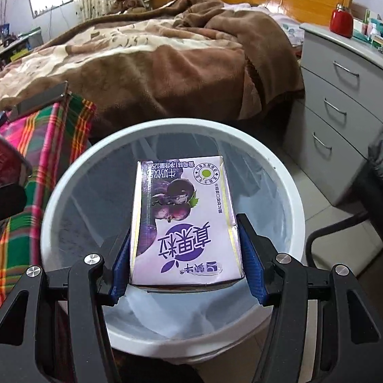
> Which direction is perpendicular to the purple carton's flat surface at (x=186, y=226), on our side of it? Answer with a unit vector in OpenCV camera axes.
(-0.02, -0.53, -0.85)
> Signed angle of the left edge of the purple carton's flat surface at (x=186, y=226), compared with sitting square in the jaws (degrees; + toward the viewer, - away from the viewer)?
-3
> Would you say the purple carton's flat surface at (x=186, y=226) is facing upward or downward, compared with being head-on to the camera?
up
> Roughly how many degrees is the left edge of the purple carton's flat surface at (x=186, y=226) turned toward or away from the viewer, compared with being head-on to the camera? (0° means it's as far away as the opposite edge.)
2° away
